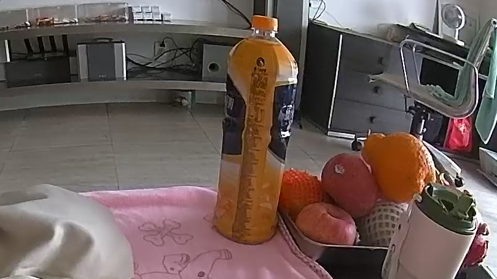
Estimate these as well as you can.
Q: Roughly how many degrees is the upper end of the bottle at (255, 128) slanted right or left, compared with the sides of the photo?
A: right by 7°
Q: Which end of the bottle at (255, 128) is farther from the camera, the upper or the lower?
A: the lower end
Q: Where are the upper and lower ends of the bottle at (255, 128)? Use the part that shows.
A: (266, 14) and (237, 242)
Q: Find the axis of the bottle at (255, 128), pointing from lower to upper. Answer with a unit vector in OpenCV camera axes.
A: x=0.15, y=-0.95, z=-0.27
